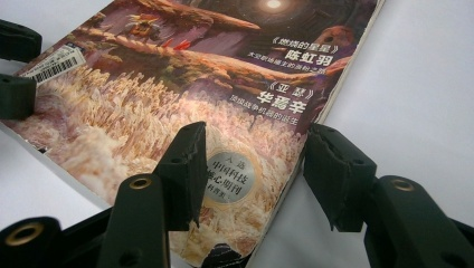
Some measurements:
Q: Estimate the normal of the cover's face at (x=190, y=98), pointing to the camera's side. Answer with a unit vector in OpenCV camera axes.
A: (-0.13, -0.50, -0.86)
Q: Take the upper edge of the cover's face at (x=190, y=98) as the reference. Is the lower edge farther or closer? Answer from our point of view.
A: closer
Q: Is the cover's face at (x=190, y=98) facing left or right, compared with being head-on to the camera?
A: left
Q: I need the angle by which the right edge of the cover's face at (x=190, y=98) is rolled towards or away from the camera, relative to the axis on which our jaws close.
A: towards the camera by 8 degrees
